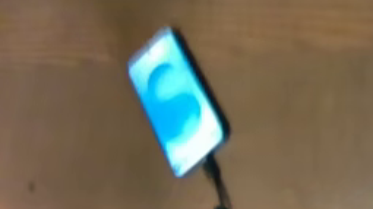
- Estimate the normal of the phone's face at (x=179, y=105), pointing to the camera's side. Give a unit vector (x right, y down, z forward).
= [-0.72, -0.14, -0.68]
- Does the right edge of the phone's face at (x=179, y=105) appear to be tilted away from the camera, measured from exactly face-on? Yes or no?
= No.
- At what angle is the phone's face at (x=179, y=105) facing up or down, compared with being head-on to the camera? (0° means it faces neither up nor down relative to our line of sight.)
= 11 degrees up.
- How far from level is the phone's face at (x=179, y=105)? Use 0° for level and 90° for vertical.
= 1 degree.
